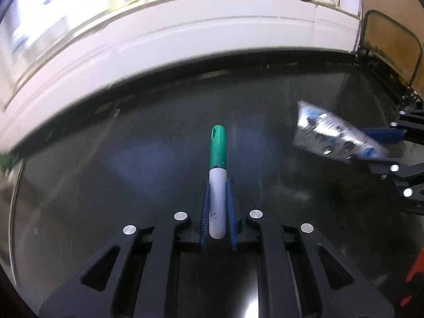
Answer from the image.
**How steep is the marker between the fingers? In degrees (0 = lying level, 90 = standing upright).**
2 degrees

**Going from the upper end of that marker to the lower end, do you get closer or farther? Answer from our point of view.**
Closer

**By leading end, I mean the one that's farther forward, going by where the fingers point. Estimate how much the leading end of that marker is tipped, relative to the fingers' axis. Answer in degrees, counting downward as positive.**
-40

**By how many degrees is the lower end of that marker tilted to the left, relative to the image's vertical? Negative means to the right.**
1

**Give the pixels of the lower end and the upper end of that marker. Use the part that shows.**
column 217, row 238 and column 218, row 125

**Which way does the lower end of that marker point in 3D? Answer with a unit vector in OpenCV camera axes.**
x=-0.03, y=0.87, z=-0.49

